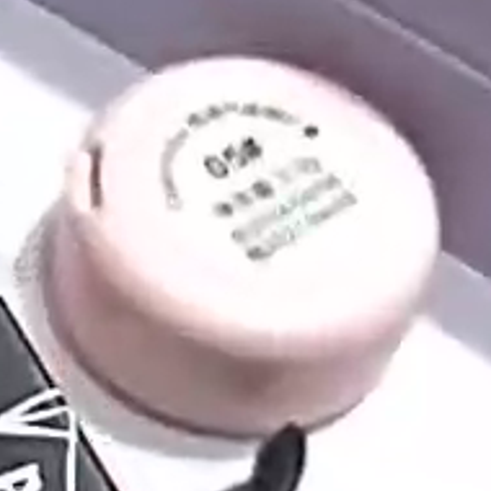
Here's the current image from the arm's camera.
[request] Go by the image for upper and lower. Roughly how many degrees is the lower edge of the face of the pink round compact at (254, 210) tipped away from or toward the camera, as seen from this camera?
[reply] 36 degrees toward
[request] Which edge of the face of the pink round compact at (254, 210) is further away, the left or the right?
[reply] Right
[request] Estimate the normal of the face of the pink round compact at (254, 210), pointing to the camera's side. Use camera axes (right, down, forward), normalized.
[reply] [0.15, -0.56, -0.81]
